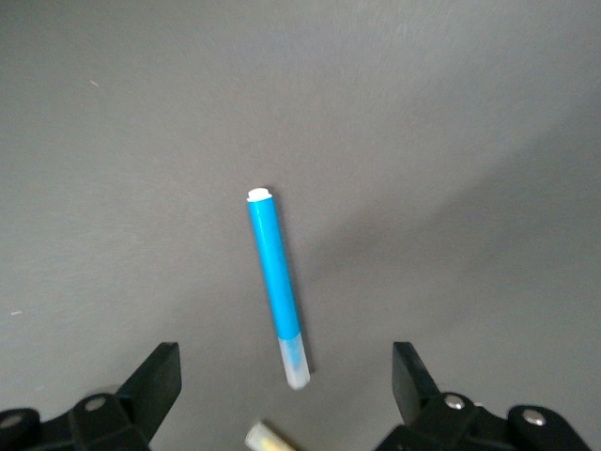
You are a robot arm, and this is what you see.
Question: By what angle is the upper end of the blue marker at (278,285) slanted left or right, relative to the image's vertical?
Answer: left by 12°

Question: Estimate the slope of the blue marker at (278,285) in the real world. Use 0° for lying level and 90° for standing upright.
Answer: 2°

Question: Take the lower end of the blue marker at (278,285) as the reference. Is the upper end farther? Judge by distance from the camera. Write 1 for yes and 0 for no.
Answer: 0

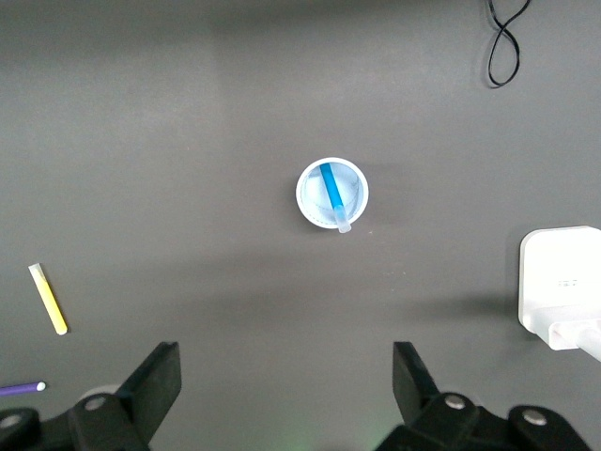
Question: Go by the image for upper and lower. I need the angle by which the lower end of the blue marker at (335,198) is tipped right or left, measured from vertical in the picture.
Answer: right by 18°

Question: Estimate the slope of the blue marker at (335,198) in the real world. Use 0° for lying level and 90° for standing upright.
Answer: 47°

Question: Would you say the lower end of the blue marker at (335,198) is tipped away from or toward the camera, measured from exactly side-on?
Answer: toward

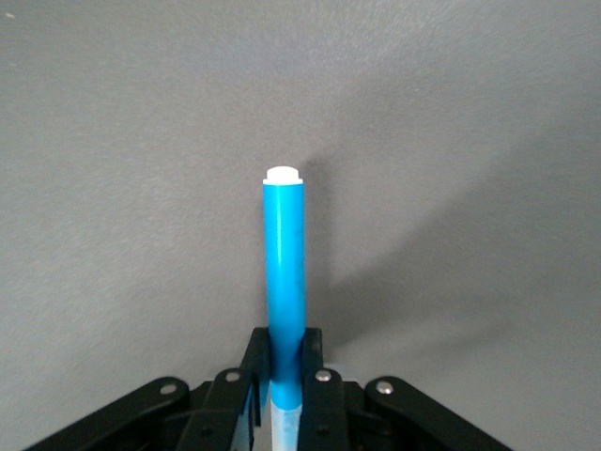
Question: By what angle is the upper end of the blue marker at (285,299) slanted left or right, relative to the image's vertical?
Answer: left by 1°

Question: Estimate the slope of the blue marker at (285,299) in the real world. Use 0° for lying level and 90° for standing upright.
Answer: 5°

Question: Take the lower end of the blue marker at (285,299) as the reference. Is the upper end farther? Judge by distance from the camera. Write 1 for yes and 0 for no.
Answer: 0

